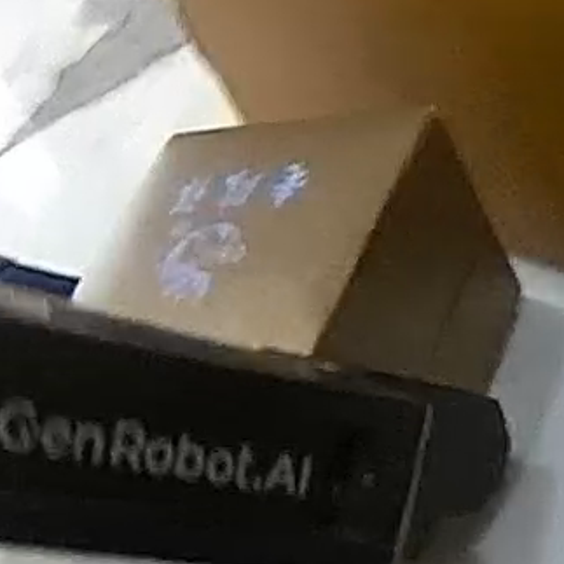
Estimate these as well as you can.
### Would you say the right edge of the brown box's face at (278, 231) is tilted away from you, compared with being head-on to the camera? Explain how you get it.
Normal (right, down, forward): (-0.48, -0.59, -0.65)
Result: no

